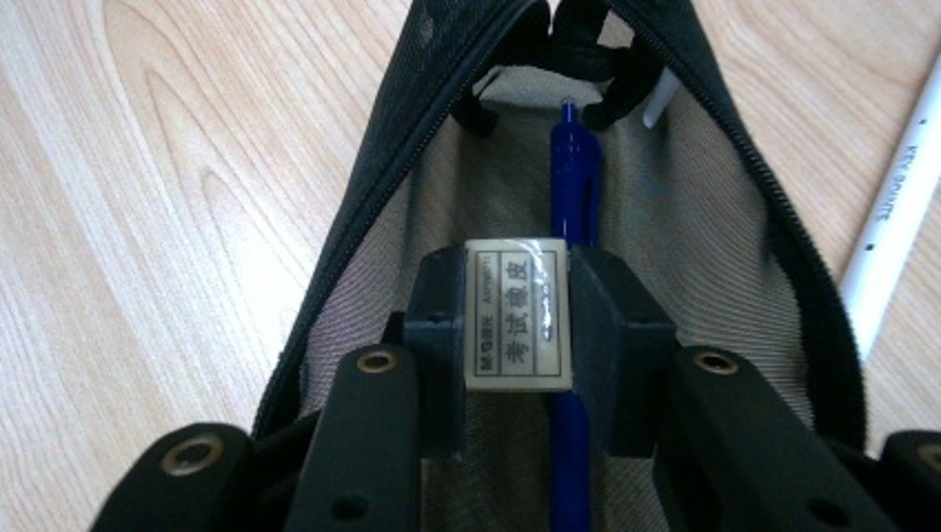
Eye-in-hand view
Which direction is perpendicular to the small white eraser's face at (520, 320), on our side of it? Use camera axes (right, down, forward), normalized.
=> (0.01, -0.27, -0.96)
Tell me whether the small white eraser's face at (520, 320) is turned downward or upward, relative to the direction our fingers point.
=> Up
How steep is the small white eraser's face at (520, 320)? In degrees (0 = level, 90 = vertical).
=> 4 deg
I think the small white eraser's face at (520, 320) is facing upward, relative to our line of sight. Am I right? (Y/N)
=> Y
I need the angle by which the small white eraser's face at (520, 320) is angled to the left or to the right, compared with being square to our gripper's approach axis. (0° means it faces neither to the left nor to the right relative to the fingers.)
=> 0 deg
